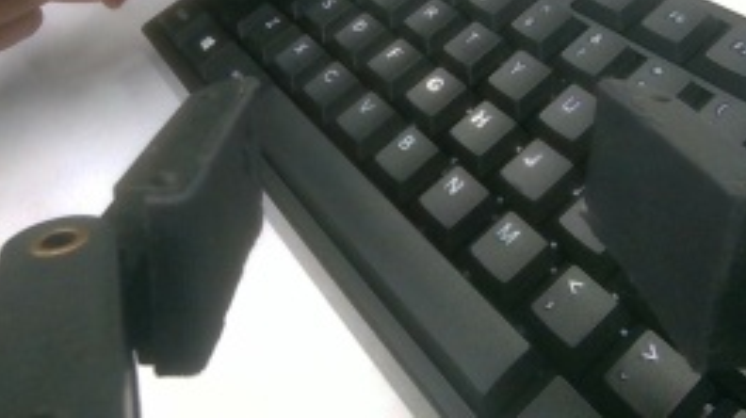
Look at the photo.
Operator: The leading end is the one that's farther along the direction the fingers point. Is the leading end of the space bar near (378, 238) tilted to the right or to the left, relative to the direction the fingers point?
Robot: left
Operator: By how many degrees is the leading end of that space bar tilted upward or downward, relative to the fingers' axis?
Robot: 18 degrees up
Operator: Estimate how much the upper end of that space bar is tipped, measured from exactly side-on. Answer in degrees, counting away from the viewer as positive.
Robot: 33
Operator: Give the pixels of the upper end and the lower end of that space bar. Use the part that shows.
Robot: (255, 101) and (516, 390)
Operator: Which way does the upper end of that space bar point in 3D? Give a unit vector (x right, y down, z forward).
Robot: x=-0.58, y=-0.61, z=0.54
